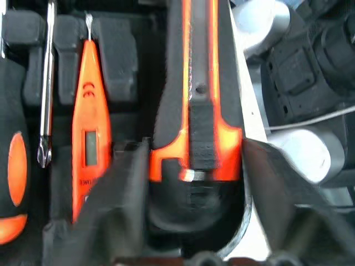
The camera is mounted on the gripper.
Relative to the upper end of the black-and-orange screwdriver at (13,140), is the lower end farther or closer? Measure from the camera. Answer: Closer
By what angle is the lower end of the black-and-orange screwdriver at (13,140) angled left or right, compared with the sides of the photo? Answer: Right by 2°
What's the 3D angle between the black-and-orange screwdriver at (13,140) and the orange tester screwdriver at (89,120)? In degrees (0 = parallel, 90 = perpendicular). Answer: 7°
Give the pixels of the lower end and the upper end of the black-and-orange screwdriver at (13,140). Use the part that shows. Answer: (16,241) and (10,39)
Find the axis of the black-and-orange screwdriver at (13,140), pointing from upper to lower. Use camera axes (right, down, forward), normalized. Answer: (0.22, 0.94, -0.25)
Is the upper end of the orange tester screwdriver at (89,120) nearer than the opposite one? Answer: Nope
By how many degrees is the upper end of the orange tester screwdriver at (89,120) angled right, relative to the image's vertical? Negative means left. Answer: 1
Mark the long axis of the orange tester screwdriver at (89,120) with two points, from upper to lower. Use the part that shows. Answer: (92,15) and (88,220)
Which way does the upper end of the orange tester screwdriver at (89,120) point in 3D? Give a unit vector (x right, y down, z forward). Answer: (-0.10, -0.95, 0.31)
